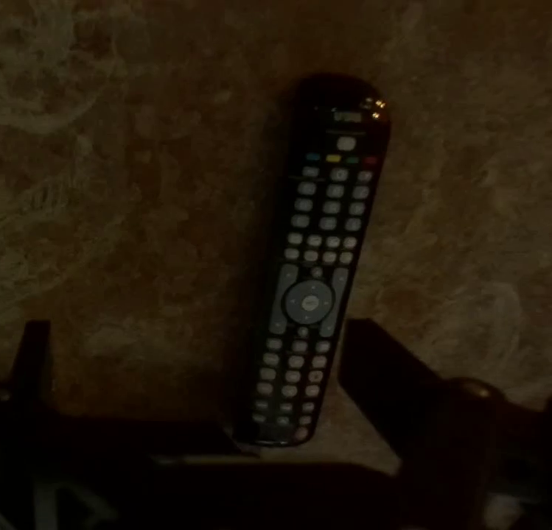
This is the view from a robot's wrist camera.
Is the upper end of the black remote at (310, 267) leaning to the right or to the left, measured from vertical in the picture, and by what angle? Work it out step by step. Ends: upper (351, 75); lower (272, 450)
Result: 12° right
